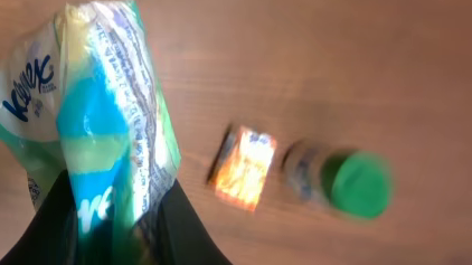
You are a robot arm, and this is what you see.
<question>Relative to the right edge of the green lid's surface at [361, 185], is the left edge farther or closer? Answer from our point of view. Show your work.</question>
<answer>Normal (right, down, forward): [0.48, 0.07, -0.87]
Result: Closer</answer>
